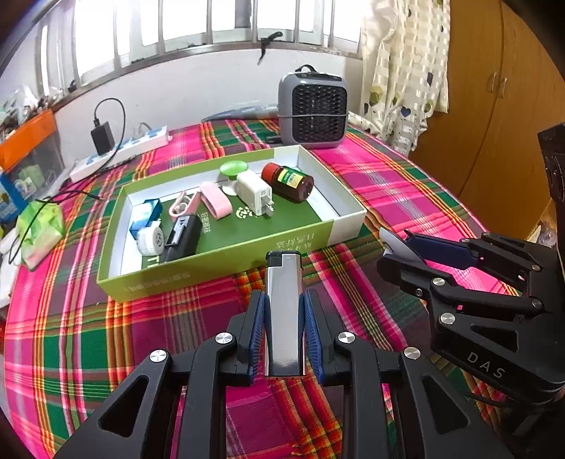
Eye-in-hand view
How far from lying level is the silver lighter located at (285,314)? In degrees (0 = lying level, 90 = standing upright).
7°
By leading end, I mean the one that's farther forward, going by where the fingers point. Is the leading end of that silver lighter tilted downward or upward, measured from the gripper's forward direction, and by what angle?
39° upward
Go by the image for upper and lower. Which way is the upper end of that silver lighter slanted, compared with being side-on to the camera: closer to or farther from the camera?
farther from the camera
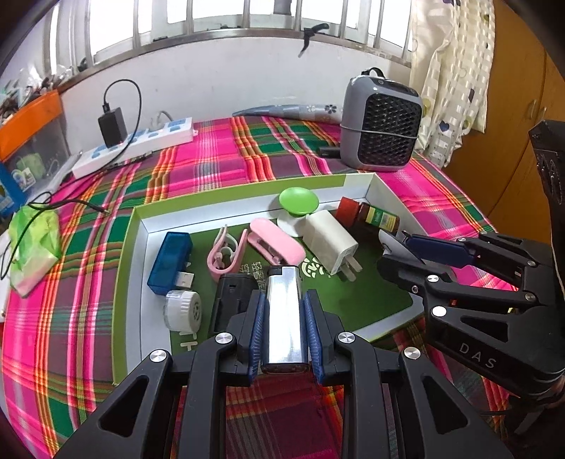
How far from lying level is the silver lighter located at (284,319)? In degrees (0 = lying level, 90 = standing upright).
16°
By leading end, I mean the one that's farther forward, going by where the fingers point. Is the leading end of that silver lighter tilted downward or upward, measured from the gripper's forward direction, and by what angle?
19° upward
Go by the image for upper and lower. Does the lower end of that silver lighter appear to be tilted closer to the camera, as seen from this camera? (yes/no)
yes
